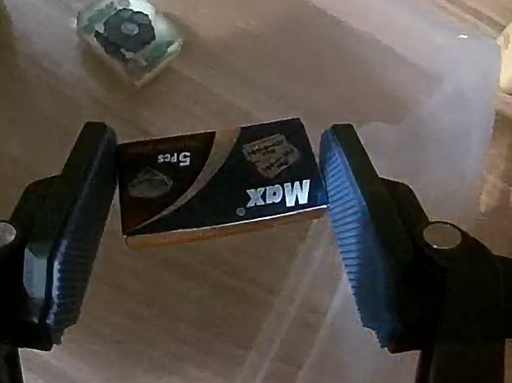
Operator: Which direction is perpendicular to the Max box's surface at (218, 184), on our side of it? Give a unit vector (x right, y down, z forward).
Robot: x=0.06, y=-0.40, z=-0.92
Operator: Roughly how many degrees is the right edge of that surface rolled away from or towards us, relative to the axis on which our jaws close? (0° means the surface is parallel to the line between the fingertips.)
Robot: 0 deg
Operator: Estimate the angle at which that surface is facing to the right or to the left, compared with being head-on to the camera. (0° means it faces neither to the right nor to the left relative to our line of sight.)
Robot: 0 deg
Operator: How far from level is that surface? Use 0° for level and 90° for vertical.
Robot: 15 deg
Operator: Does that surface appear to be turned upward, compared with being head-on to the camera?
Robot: yes
